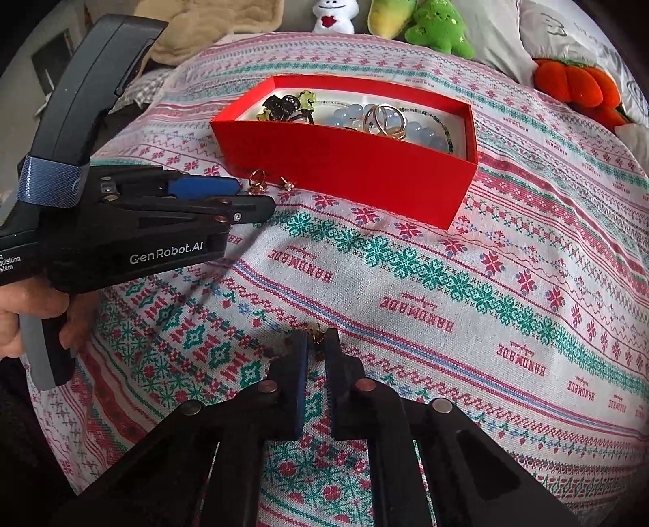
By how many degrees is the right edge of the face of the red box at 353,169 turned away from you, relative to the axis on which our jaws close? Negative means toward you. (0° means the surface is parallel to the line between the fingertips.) -24
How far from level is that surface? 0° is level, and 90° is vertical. 88°
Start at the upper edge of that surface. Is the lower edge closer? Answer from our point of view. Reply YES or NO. NO
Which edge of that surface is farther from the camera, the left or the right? the left edge
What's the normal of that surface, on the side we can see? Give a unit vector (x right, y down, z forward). (-0.39, 0.80, -0.45)
